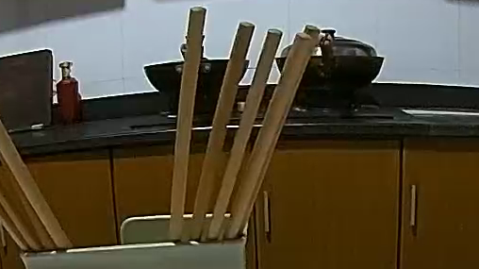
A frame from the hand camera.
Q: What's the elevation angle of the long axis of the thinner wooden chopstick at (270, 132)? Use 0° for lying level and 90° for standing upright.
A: 63 degrees
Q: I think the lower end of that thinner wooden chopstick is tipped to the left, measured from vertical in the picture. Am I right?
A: Yes
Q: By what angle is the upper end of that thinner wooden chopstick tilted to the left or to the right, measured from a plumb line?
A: Right by 20 degrees
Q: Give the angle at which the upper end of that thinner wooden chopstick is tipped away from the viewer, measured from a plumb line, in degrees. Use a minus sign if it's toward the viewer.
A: -20
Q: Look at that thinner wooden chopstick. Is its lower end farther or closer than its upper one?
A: Farther
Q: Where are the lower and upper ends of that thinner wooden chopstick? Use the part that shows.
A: (232, 239) and (311, 27)
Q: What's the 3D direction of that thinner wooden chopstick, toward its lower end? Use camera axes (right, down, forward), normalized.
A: (-0.29, 0.87, 0.40)
